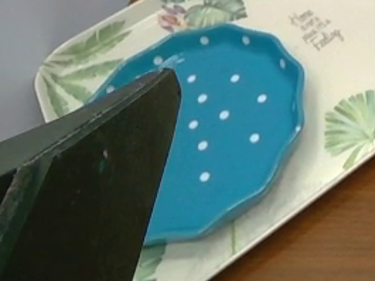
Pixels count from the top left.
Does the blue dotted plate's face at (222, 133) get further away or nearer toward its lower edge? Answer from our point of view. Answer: Nearer
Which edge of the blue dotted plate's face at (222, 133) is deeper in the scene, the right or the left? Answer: The left edge
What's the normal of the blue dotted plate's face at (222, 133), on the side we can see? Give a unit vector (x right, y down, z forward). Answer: [-0.42, -0.52, -0.74]
